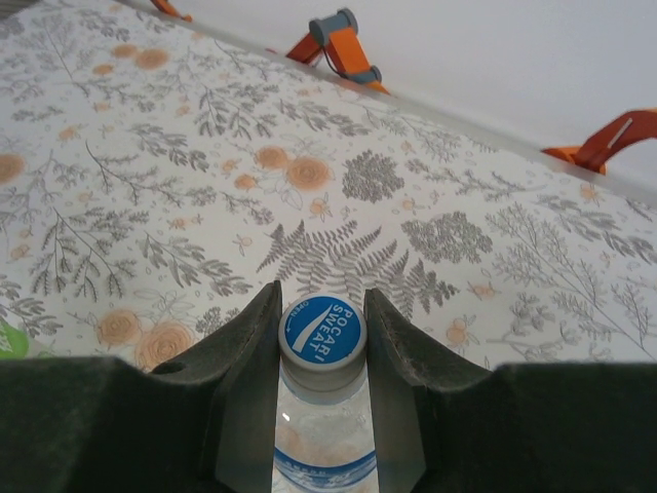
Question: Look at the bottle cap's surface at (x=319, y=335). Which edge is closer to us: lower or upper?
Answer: lower

